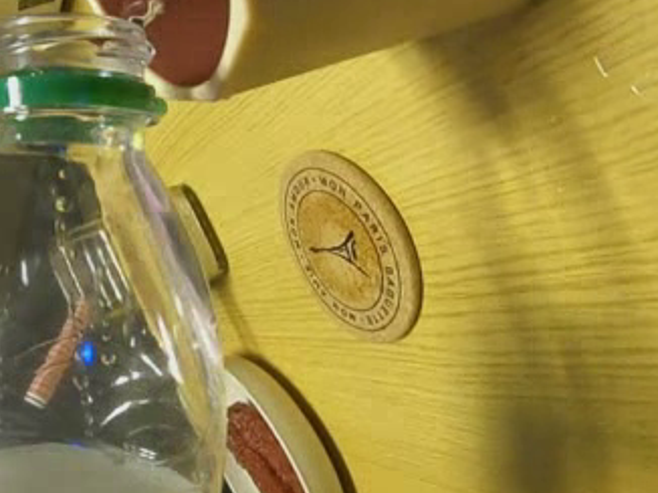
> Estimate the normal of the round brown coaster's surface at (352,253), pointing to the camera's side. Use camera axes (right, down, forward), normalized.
x=-0.80, y=0.38, z=-0.46
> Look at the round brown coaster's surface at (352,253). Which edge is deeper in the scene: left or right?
the left edge
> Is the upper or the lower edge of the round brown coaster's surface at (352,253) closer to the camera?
the upper edge
